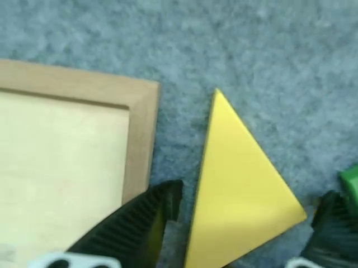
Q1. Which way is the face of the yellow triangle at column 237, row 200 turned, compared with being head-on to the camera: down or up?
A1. down

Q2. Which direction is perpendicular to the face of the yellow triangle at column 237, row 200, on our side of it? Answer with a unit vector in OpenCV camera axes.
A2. [-0.05, 0.29, -0.95]

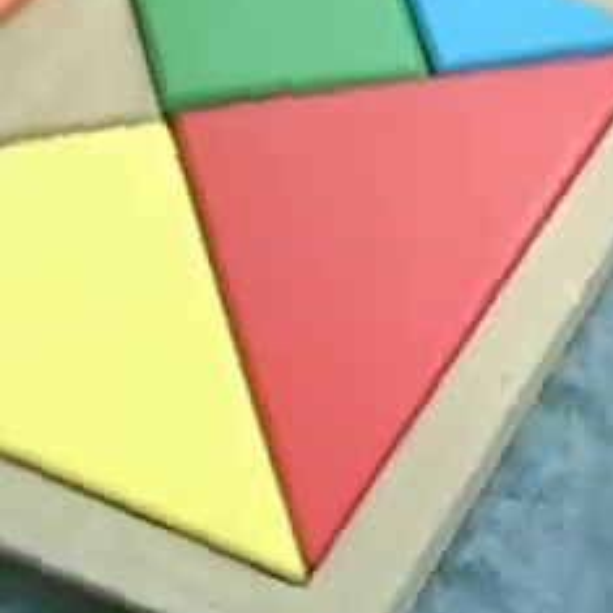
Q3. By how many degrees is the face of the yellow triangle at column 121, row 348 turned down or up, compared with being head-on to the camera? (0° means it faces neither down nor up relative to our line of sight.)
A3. 27 deg up

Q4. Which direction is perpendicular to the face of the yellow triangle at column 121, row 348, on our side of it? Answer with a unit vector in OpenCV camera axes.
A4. [-0.14, -0.47, -0.87]

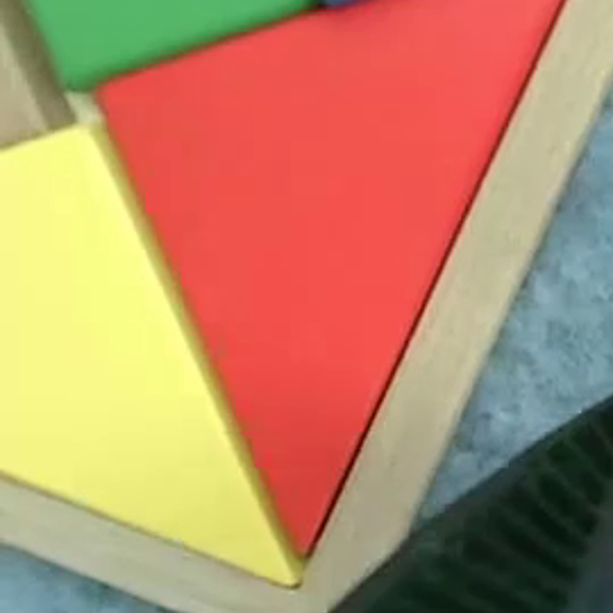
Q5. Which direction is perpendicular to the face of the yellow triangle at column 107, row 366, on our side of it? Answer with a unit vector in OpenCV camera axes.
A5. [-0.34, 0.23, -0.91]

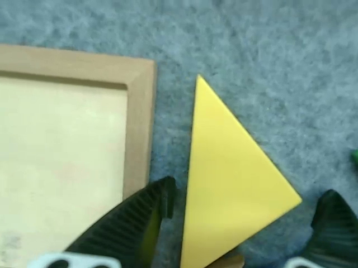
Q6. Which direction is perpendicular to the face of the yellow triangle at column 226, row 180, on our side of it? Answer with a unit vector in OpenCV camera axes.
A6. [-0.08, 0.18, -0.98]

